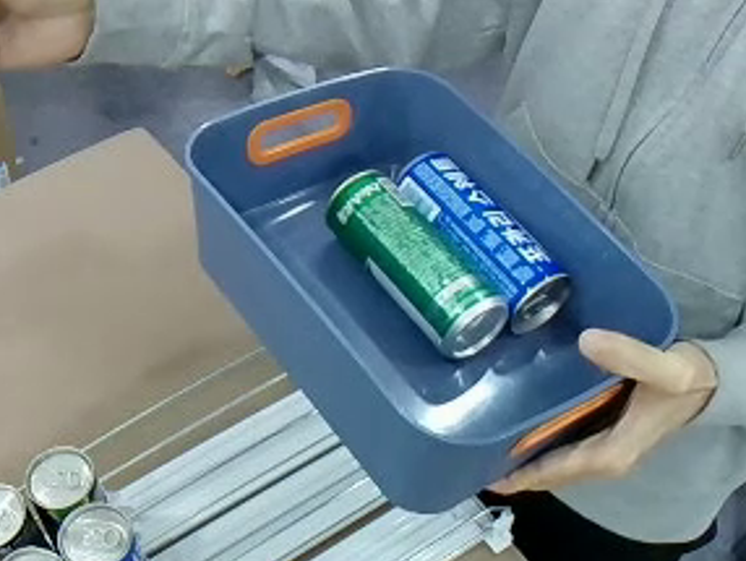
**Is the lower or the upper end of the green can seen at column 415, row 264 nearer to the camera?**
The lower end.

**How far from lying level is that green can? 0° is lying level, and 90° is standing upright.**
2°.

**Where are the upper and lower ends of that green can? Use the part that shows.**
column 340, row 185 and column 488, row 343

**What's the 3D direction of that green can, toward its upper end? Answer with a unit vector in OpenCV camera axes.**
x=-0.58, y=-0.65, z=0.49

